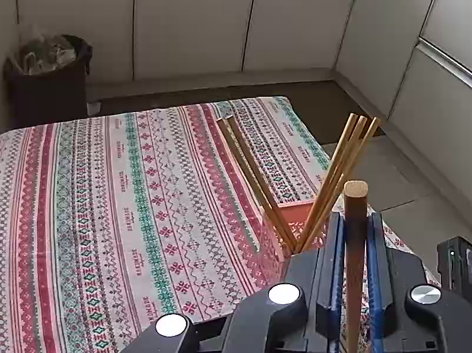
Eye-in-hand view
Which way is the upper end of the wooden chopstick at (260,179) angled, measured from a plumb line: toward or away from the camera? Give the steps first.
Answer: Ends: upper (230,115); lower (294,242)
Axis, lower to upper (right, down, forward): (-0.44, -0.85, -0.30)
Up: (0.07, -0.72, -0.69)
Result: away from the camera
